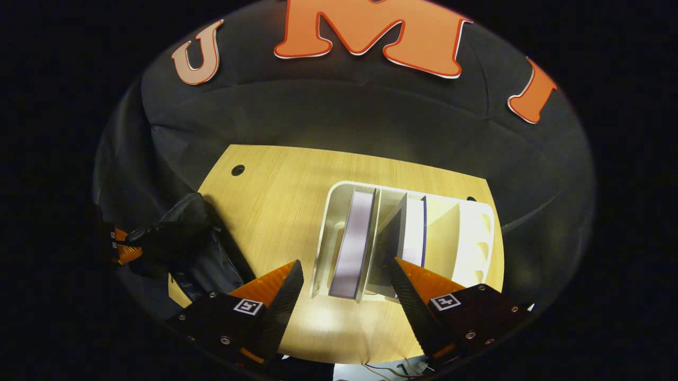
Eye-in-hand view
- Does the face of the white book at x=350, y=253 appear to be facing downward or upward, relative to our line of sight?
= Up.
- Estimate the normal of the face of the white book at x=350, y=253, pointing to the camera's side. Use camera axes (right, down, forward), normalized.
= [-0.01, -0.54, -0.84]
